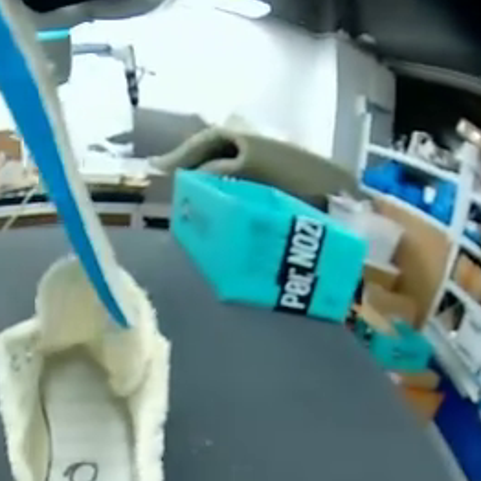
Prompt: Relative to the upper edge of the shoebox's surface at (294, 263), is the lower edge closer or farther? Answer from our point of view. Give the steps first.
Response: Normal (right, down, forward): (0.32, 0.29, -0.90)
Result: Farther

